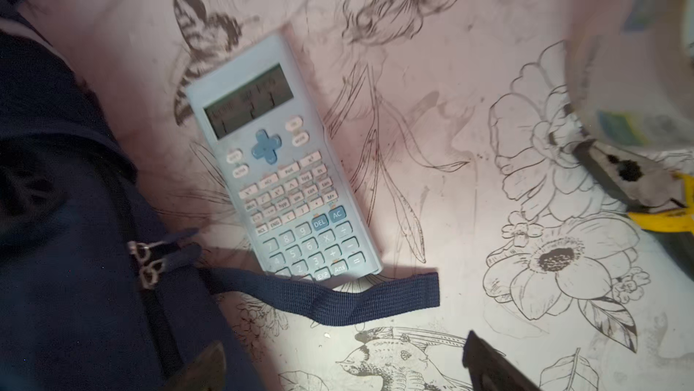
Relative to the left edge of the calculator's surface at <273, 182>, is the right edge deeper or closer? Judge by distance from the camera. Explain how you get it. Normal (right, down, forward): [-0.10, 0.02, -0.99]
Result: Closer.
